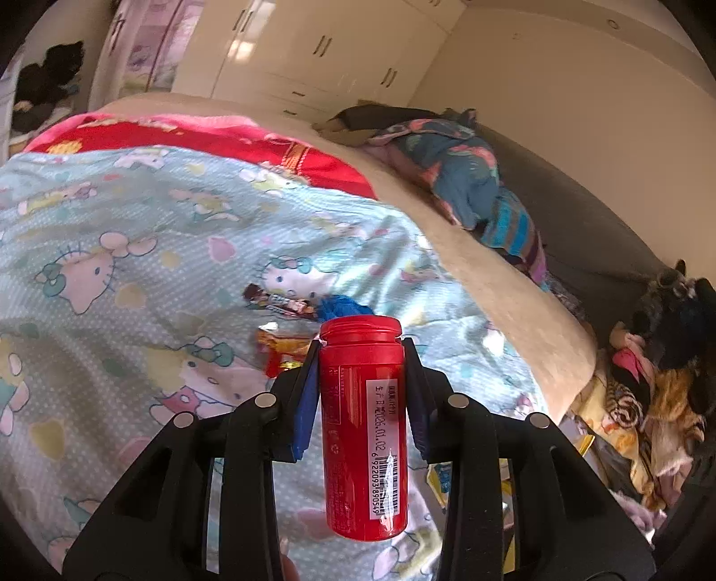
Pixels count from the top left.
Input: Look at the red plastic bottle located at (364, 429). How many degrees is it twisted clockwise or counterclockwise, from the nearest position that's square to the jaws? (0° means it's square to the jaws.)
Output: Counterclockwise by 3 degrees
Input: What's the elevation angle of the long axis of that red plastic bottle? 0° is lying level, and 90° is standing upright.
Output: 28 degrees
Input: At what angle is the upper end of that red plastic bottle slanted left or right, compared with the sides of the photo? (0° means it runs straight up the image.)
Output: Left by 2 degrees
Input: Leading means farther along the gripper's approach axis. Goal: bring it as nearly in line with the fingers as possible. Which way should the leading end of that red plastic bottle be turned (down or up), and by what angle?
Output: Turn it down by 56 degrees
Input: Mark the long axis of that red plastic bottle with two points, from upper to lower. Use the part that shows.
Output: (360, 315) and (368, 541)
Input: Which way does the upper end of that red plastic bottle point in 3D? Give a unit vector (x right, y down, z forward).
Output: (-0.03, -0.95, 0.30)
